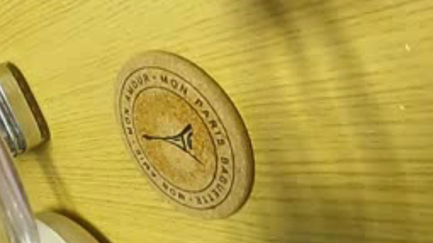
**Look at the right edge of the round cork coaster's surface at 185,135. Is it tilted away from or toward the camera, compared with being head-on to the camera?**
Toward.

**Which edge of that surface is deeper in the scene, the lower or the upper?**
Lower.

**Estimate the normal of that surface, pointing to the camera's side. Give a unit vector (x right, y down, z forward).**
x=-0.68, y=0.36, z=-0.64

